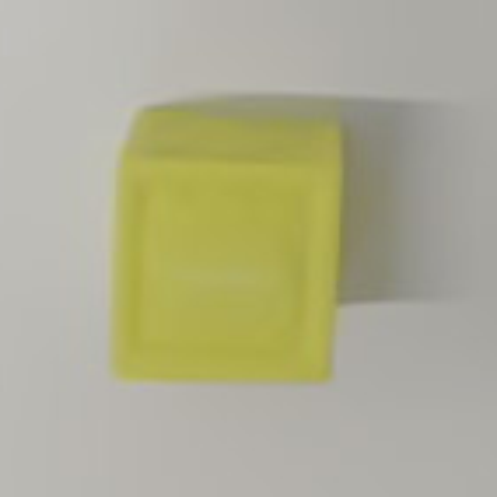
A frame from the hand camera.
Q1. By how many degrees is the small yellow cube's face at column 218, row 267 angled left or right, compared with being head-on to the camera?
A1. Left by 6 deg

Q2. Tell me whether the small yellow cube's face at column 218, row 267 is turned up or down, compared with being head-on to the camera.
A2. Down

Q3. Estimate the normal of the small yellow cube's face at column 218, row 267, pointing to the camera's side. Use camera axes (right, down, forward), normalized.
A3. x=-0.09, y=0.33, z=-0.94

